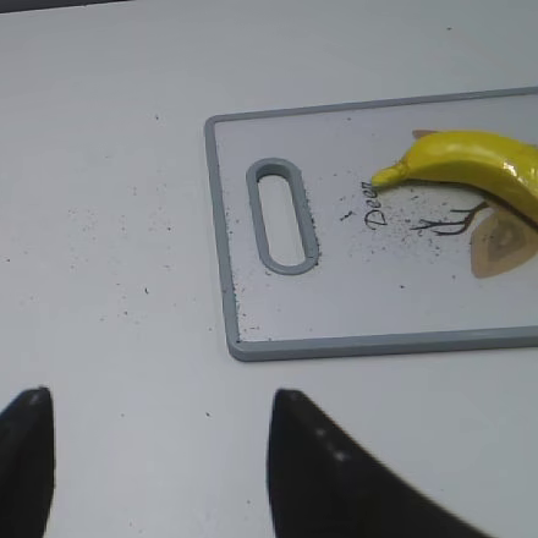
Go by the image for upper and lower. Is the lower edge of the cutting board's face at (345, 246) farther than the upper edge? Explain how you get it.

Normal (right, down, forward): [0.06, -0.61, -0.79]
Result: no

